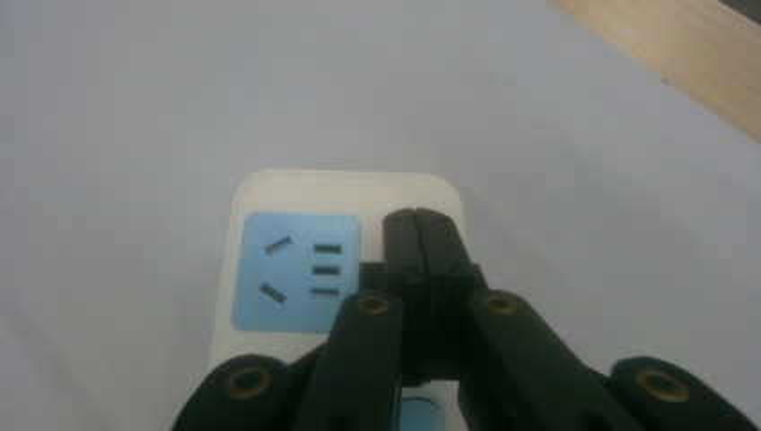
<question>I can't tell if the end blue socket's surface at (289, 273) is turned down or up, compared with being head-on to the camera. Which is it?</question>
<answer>up</answer>
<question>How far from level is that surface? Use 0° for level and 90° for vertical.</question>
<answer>2°</answer>
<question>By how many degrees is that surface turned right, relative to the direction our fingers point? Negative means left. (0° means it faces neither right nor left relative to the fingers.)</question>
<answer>3</answer>
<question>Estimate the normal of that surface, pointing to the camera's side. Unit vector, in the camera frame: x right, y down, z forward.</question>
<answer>(0.05, -0.34, -0.94)</answer>
